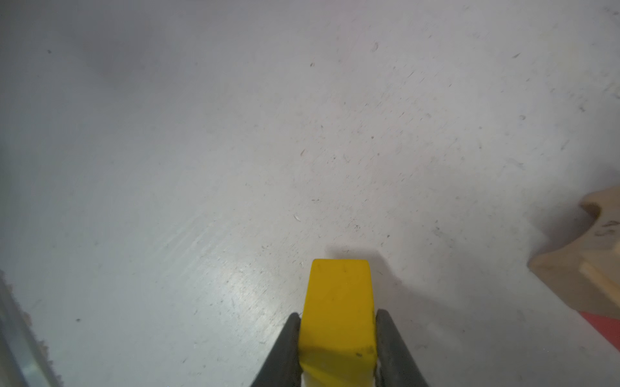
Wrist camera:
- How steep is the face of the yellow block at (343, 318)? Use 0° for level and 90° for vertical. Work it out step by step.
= Normal (right, down, forward): x=-0.11, y=-0.80, z=-0.59
Up: x=-0.15, y=-0.29, z=-0.95
Result: 36 deg
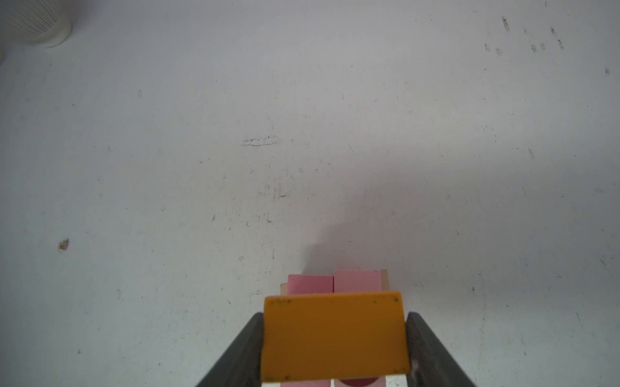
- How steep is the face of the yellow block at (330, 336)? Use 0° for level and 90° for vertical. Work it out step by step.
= Normal (right, down, forward): x=-0.08, y=-0.36, z=-0.93
Up: x=-0.14, y=-0.32, z=-0.94
Result: 4 deg
